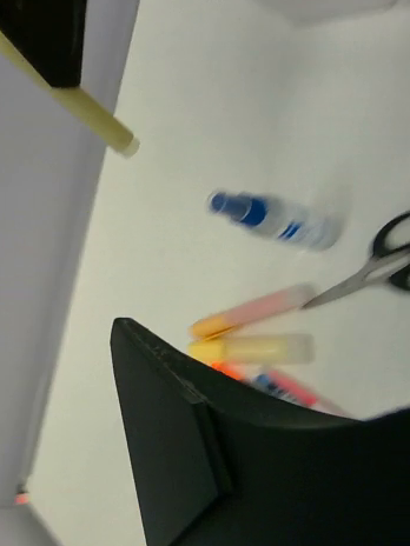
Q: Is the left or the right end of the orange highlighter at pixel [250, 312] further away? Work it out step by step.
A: Ends: right [315, 289]; left [191, 333]
Axis, left to right (right, down, forward): (0.83, -0.39, -0.41)
Result: Left
